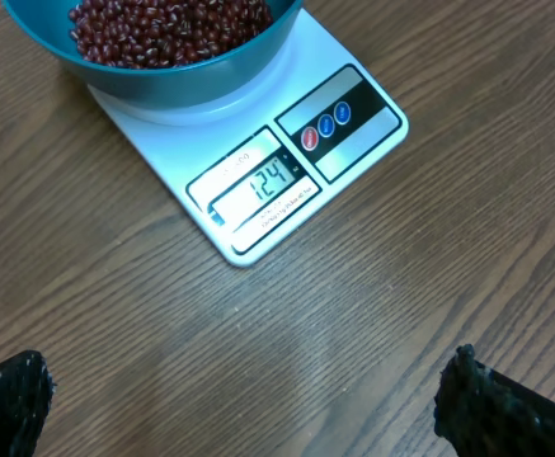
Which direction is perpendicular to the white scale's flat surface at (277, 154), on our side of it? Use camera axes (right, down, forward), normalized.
(0.11, -0.17, -0.98)
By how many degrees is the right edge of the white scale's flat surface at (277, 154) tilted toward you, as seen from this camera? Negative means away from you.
-7
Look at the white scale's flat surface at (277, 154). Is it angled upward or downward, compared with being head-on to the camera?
up
